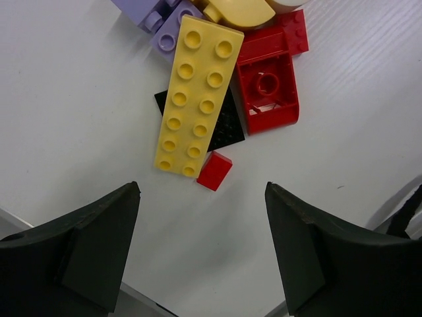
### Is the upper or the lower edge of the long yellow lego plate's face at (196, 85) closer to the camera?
the upper edge

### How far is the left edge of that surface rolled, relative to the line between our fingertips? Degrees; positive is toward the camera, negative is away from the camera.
-2

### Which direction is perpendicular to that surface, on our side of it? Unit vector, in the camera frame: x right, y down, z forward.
x=-0.04, y=0.55, z=-0.84

